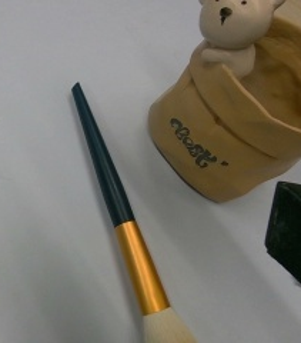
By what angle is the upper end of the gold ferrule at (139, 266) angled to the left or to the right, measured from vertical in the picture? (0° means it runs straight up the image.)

To the left by 20°

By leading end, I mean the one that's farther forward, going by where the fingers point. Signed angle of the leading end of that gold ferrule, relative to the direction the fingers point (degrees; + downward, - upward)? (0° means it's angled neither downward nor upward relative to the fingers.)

-47

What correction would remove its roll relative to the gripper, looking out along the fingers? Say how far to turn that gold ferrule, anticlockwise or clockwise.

Turn it clockwise by 23°

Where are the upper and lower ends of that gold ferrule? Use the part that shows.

(124, 223) and (156, 312)

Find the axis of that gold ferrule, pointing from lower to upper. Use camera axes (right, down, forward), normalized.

(-0.37, -0.87, 0.33)

